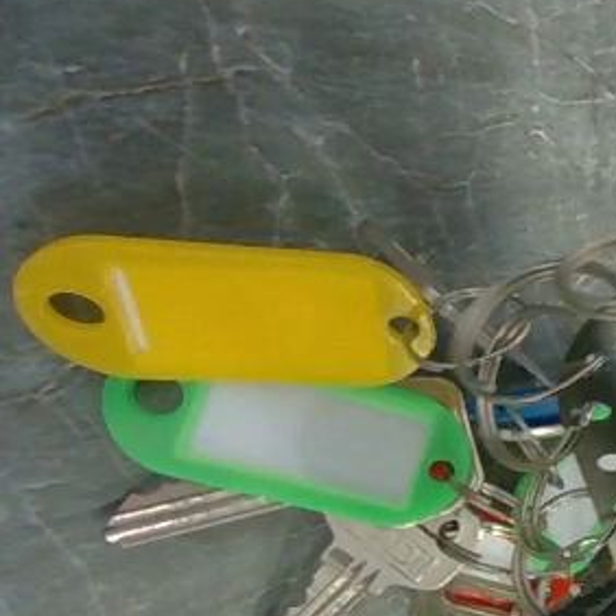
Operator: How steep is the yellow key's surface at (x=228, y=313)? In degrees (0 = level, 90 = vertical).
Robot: 35 degrees
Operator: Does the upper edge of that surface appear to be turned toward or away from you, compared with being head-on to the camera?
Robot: Toward me
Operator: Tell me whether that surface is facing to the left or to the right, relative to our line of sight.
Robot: To the left
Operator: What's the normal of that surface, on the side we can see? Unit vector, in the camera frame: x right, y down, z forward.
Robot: x=-0.28, y=0.40, z=-0.87
